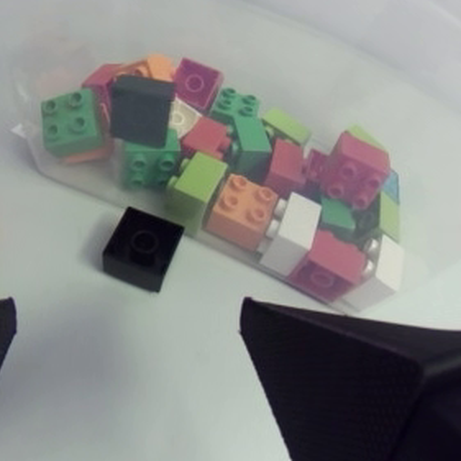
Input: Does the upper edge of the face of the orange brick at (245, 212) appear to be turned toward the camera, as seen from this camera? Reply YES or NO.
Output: YES
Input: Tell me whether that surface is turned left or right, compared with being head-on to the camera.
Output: Left.
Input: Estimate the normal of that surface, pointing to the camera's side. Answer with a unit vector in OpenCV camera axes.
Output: (-0.34, 0.76, -0.55)
